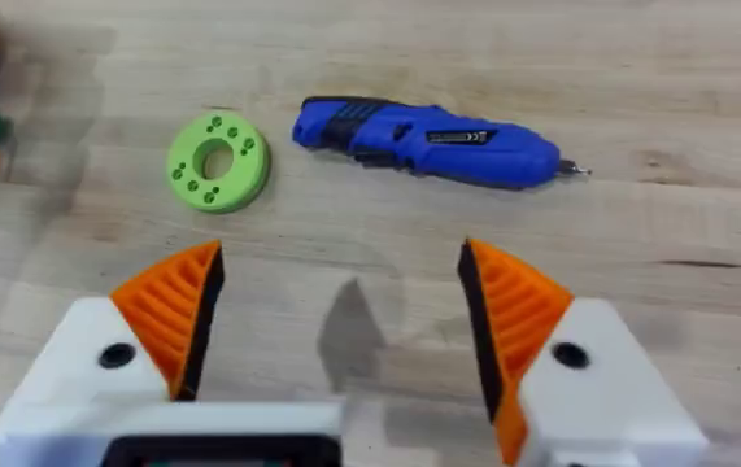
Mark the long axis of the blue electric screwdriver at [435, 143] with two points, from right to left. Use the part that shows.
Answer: [589, 173] and [295, 116]
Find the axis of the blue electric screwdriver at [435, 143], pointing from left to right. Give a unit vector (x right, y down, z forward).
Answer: [0.95, 0.24, -0.18]
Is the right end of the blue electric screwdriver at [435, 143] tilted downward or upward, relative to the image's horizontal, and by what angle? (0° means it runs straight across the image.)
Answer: 11° down
